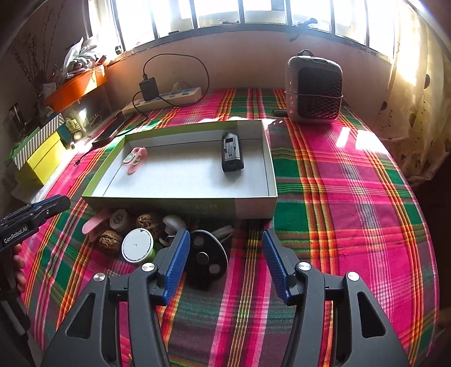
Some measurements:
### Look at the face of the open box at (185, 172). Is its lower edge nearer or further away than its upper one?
nearer

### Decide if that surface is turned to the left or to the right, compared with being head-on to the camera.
left

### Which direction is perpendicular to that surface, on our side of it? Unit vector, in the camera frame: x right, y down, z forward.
x=-0.10, y=-0.67, z=-0.74

